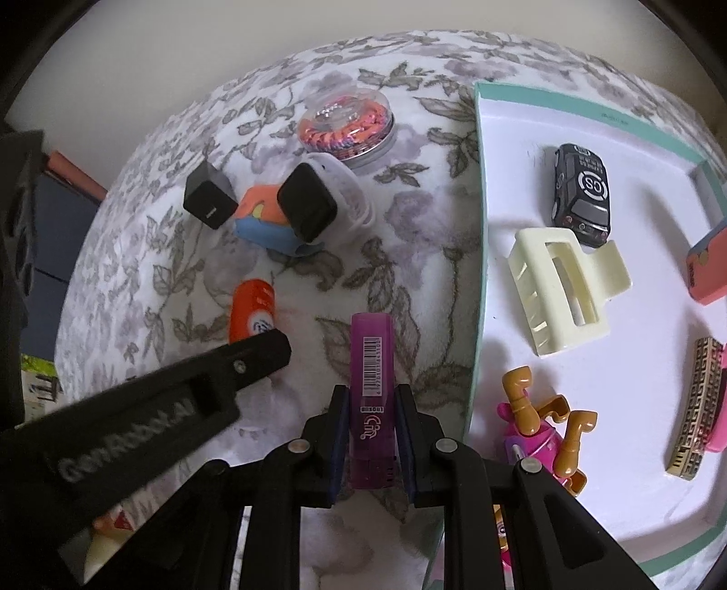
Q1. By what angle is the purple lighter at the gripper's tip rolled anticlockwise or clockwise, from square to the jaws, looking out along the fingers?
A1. 2 deg anticlockwise

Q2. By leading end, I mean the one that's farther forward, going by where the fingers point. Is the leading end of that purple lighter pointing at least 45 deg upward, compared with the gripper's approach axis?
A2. Yep

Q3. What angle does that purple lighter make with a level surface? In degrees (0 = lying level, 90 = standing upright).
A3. 2 deg

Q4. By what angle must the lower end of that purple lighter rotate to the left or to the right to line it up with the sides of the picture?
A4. Turn it 1 deg left

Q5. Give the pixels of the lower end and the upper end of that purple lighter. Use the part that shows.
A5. (374, 489) and (370, 313)

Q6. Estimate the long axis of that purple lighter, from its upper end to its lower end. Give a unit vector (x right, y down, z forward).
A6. x=0.02, y=0.93, z=-0.37

